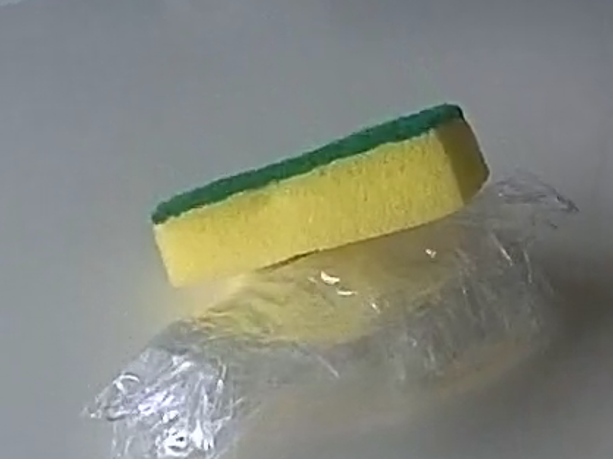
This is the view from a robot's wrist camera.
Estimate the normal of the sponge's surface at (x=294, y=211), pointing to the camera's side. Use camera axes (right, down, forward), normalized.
(-0.30, 0.17, -0.94)
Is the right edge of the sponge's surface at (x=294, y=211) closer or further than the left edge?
closer
